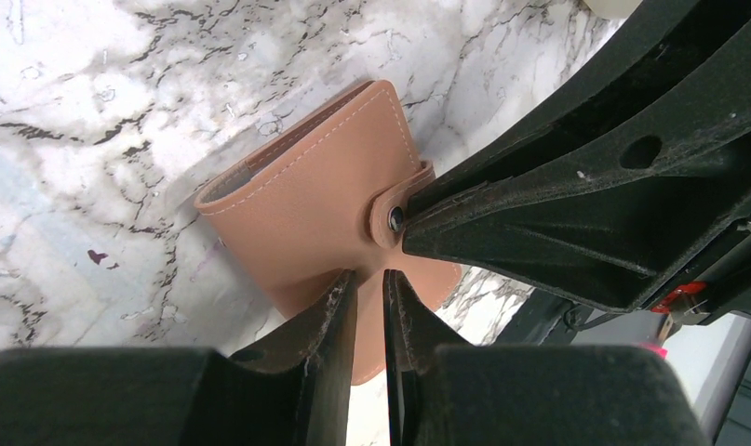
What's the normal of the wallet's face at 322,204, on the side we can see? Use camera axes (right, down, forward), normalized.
x=0.61, y=0.28, z=-0.74
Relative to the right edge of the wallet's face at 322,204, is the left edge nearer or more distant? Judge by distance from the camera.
Nearer
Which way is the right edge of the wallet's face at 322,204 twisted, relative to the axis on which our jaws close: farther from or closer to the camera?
Farther
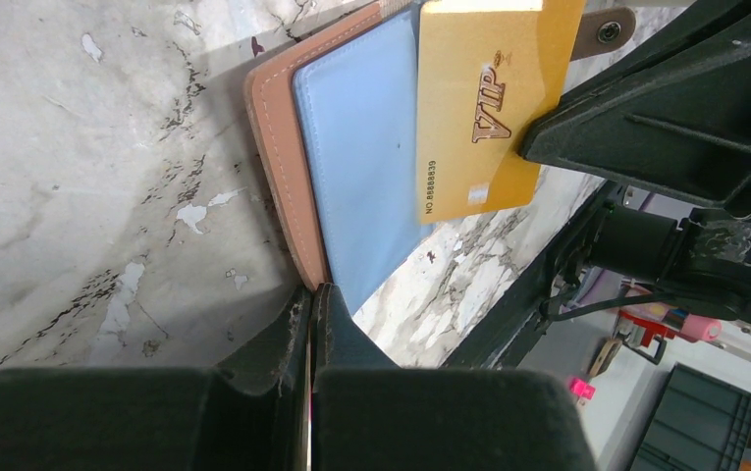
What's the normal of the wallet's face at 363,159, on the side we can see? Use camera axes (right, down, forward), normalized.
x=0.78, y=0.33, z=-0.53
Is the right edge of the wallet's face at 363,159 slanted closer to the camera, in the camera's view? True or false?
False
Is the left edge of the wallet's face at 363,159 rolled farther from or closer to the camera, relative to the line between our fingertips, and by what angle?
47° closer
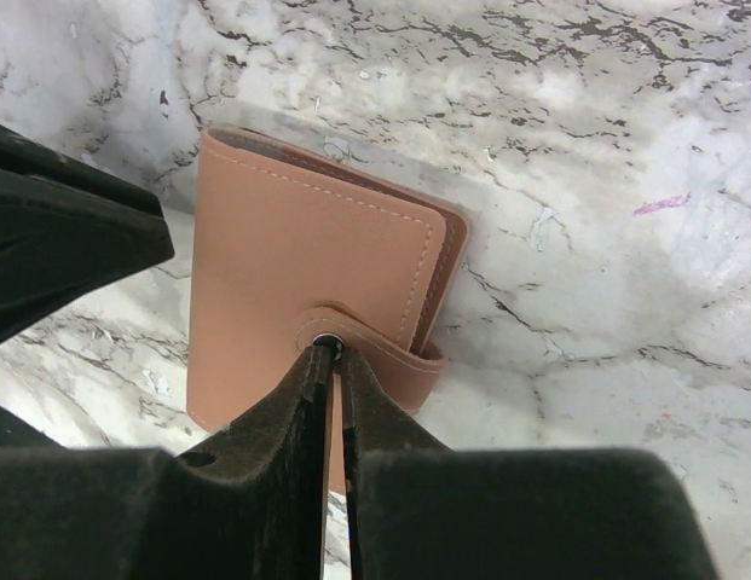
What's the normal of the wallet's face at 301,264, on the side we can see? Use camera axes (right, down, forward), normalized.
x=-0.37, y=0.37, z=-0.85
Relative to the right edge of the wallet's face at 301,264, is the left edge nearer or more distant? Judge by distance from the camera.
More distant
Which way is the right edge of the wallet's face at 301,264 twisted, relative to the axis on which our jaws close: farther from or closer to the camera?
Closer
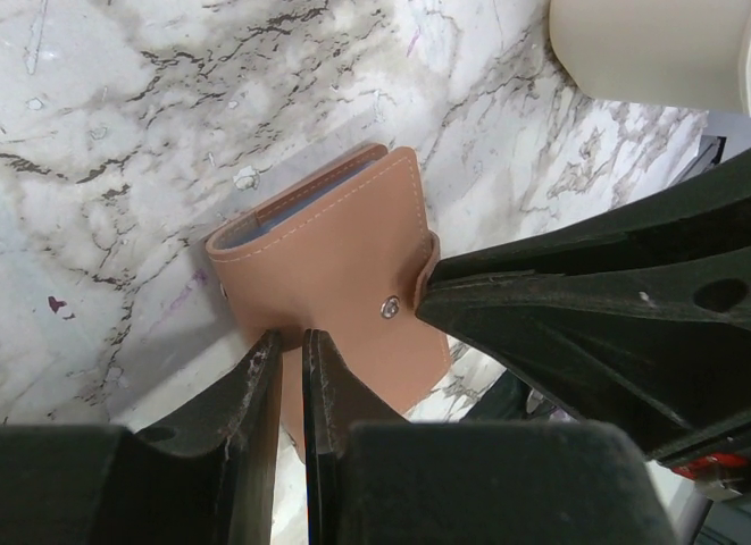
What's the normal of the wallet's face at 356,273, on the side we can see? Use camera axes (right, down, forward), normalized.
x=0.64, y=0.32, z=-0.70
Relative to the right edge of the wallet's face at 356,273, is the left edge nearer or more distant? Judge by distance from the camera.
Nearer
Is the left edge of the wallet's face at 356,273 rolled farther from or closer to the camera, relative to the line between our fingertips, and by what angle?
33° closer
